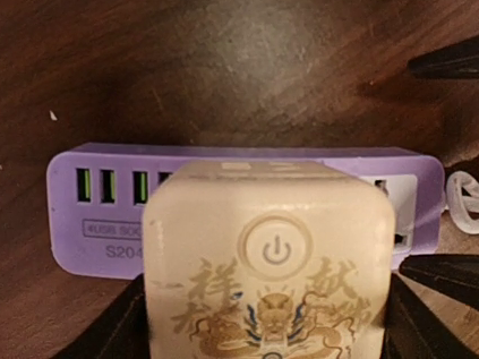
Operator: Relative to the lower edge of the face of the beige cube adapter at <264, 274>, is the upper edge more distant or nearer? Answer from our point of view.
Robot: nearer
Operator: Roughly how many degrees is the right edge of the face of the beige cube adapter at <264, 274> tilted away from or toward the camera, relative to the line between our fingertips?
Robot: away from the camera by 7°
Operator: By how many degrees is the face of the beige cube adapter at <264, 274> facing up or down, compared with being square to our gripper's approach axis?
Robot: up by 29°
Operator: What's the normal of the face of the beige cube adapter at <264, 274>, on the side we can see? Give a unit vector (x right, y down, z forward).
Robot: x=0.04, y=0.13, z=-0.99
